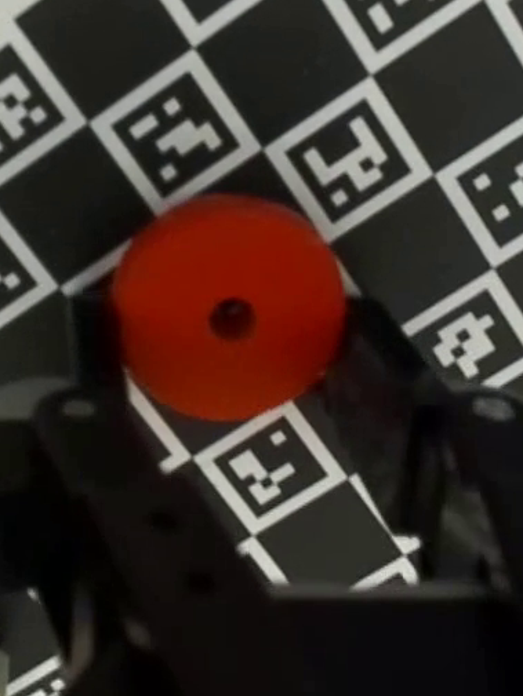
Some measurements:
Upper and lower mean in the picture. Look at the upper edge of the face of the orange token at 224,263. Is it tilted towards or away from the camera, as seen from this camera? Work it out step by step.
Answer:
Normal (right, down, forward): [0.17, 0.39, -0.90]
Result: towards
